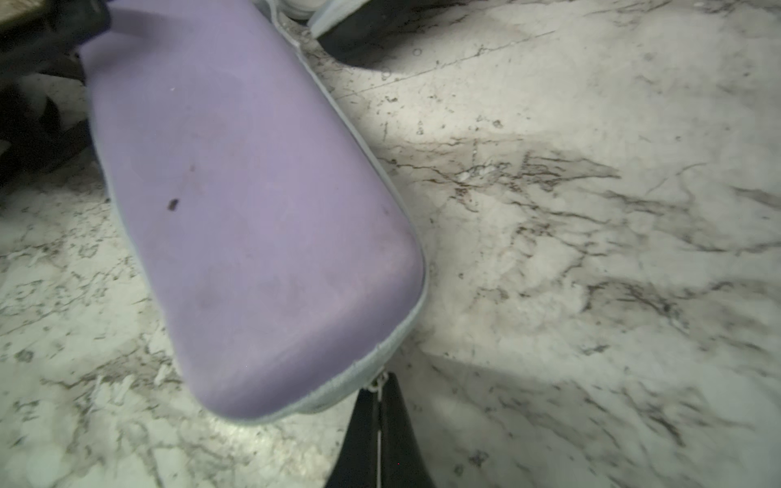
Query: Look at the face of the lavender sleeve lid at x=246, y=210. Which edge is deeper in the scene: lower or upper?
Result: The upper edge.
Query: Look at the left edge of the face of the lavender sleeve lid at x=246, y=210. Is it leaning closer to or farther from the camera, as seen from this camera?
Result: Farther from the camera.
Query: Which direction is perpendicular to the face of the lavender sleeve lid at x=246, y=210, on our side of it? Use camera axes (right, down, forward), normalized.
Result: x=-0.08, y=-0.35, z=-0.94
